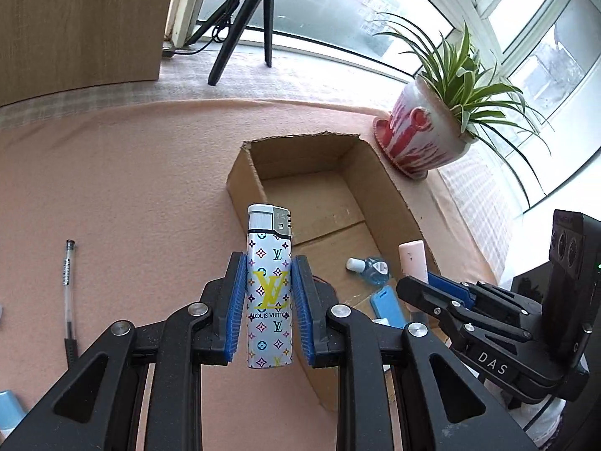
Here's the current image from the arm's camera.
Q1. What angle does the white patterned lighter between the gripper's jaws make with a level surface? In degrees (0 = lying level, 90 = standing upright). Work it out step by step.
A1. Ends: upper (x=270, y=204); lower (x=269, y=369)
Axis, lower to upper (right, down, forward): x=-0.03, y=-0.97, z=0.25
Up: x=0.47, y=-0.41, z=-0.78
Result: 10°

